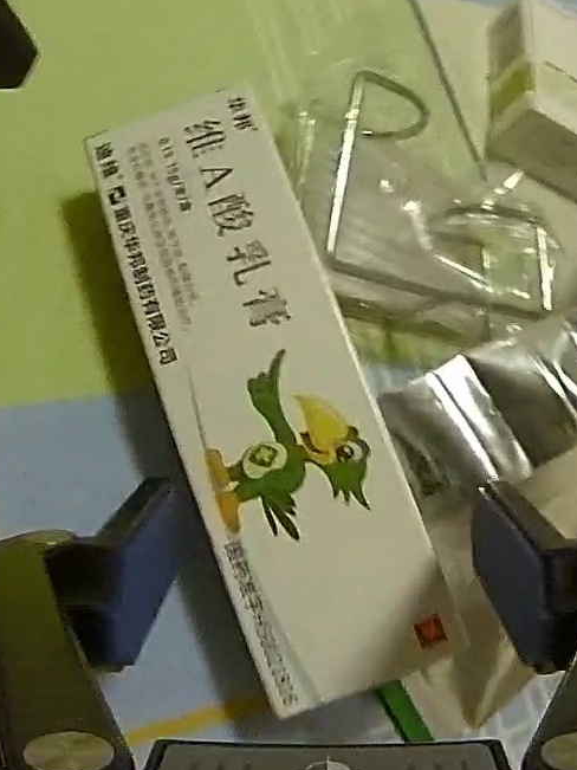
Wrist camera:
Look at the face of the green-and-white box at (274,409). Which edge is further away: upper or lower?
The upper edge.

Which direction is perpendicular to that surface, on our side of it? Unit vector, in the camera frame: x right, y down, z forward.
x=-0.02, y=-0.26, z=-0.96

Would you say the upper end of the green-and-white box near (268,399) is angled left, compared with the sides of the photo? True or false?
True.

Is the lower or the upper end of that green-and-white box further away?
The upper end.

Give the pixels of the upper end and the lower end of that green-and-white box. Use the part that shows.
(174,107) and (368,688)

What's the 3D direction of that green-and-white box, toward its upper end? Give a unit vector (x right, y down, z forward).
x=-0.31, y=-0.91, z=0.26

